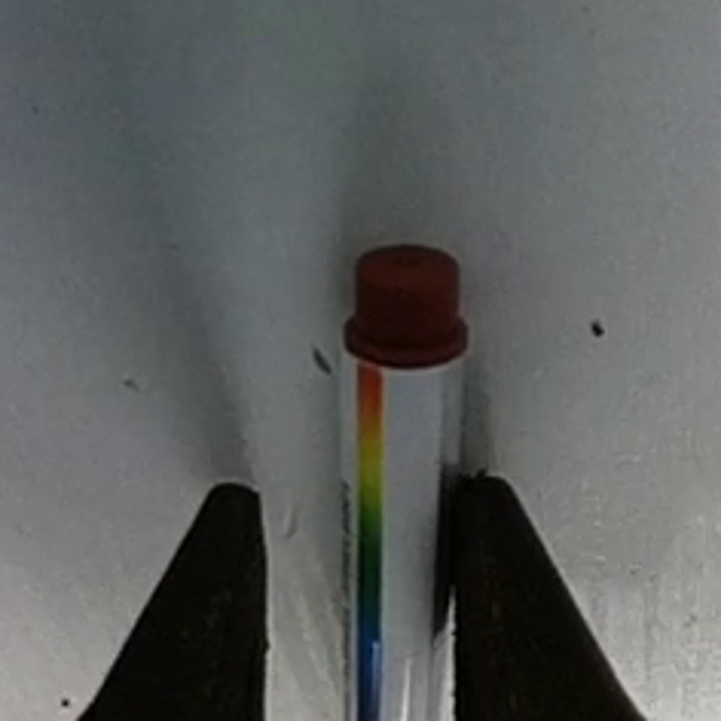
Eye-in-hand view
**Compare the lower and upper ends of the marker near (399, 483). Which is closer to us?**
the upper end

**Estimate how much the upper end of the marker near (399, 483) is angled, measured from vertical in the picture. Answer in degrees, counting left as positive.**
0

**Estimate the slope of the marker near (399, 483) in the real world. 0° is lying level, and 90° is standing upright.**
0 degrees

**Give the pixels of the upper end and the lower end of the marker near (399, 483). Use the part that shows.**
(400, 245) and (396, 720)

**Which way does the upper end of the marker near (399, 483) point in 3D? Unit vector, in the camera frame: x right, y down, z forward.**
x=-0.01, y=-0.88, z=-0.48

